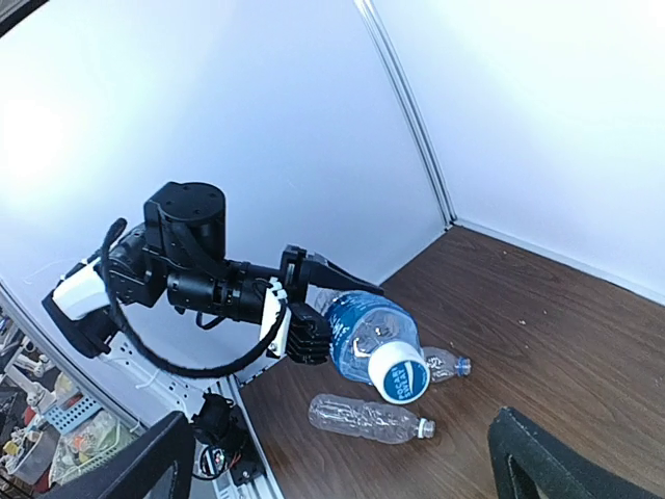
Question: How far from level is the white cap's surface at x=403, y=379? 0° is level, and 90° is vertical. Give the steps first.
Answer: Normal (right, down, forward): [0.10, -0.06, -0.99]
Up: [-0.42, -0.77, -0.48]
Result: 61 degrees

